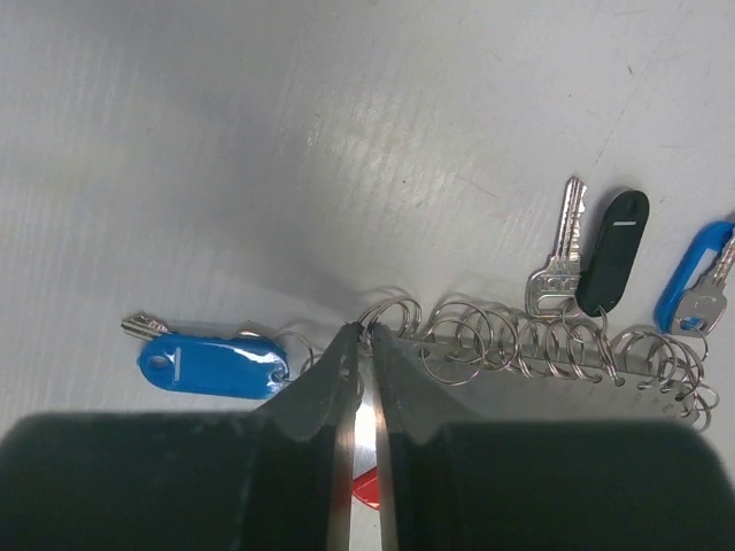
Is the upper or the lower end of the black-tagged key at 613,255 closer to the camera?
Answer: Upper.
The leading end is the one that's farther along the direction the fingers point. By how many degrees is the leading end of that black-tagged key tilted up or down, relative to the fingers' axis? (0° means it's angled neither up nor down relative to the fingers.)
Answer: 63° up.
